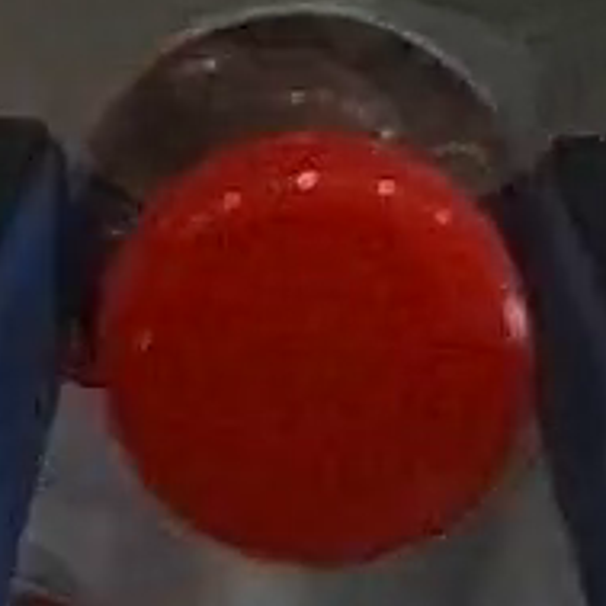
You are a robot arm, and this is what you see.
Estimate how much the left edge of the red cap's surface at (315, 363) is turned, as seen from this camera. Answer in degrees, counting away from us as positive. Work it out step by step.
Normal (right, down, forward): [-0.05, 0.35, -0.94]
Result: 3
